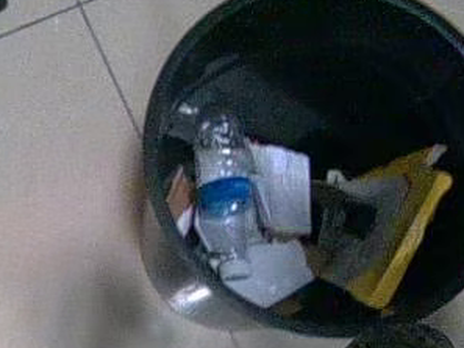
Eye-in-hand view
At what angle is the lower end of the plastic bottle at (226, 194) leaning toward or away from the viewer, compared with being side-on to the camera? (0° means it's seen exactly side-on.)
Toward the viewer by 11°.

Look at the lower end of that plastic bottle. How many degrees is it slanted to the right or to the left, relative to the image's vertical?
To the right by 5°.

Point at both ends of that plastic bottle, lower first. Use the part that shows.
(233, 280) and (218, 105)

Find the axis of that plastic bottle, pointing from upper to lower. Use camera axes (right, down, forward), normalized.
(0.10, 0.97, -0.21)

